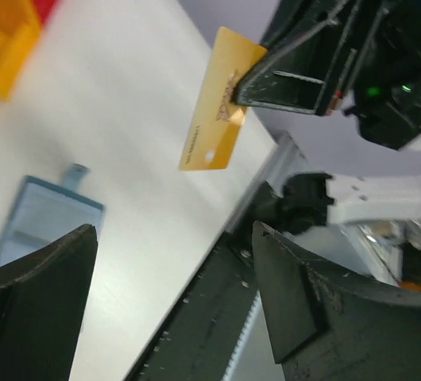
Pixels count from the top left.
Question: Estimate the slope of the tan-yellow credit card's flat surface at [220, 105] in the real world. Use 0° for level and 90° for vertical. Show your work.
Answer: Normal (right, down, forward): (0.73, 0.41, -0.55)
Up: (0.69, -0.31, -0.66)
Result: 43 deg

